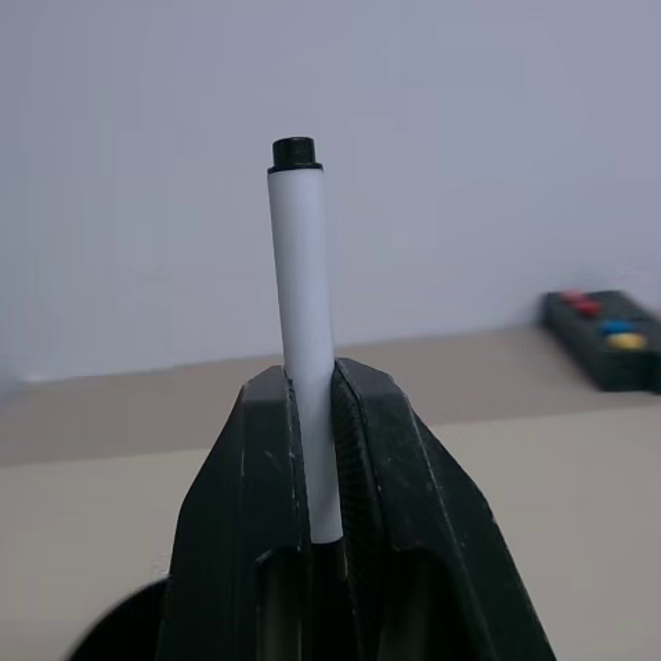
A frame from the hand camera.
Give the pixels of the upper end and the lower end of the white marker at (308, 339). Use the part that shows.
(290, 138) and (326, 542)
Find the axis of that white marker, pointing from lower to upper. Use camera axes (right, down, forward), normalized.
[-0.08, -0.99, -0.07]
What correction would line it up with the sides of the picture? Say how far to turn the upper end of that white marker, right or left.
Turn it 5° right.
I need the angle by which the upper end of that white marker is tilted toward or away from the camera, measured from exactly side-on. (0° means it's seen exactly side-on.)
6° toward the camera.
